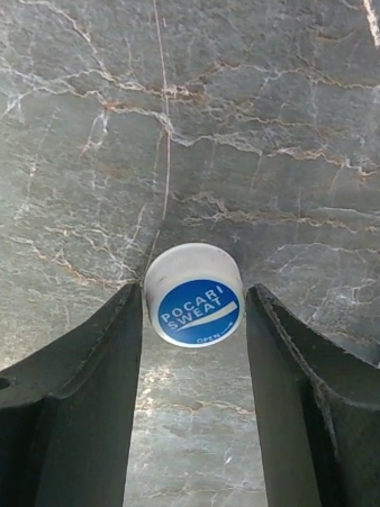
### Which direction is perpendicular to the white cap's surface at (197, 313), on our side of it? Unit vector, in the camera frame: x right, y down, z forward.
x=0.13, y=0.49, z=-0.86

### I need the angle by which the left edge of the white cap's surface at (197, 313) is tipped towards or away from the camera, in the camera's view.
towards by 10 degrees

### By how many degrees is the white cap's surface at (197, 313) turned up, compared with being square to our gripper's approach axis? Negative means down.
23

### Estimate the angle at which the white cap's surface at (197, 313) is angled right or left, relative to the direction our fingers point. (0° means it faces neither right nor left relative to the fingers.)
right by 9 degrees

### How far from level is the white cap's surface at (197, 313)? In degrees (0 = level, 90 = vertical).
4 degrees

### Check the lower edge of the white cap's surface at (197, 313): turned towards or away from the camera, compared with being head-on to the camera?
away

